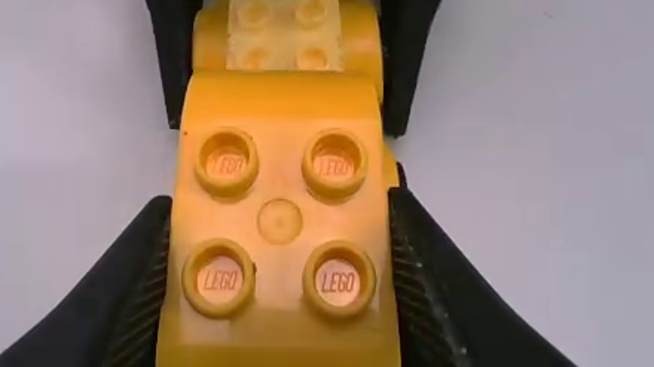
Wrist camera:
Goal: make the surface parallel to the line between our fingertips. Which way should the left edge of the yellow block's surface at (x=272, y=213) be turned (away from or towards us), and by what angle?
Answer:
0°.
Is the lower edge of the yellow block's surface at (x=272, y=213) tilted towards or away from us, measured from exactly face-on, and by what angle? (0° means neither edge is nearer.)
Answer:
Towards by 15°.
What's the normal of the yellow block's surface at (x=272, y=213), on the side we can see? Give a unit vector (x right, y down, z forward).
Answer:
(0.06, -0.31, -0.95)
